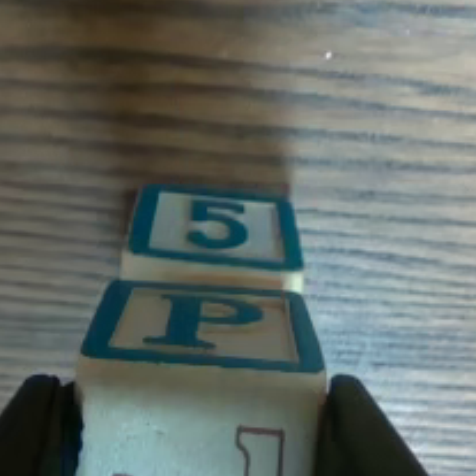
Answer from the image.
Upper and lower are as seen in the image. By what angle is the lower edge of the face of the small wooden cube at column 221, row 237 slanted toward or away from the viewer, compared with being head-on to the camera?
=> 63° toward
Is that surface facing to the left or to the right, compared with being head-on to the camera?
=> Right
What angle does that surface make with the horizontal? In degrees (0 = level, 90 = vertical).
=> 90°
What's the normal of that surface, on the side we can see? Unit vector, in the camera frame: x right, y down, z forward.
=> x=0.13, y=-0.88, z=-0.45
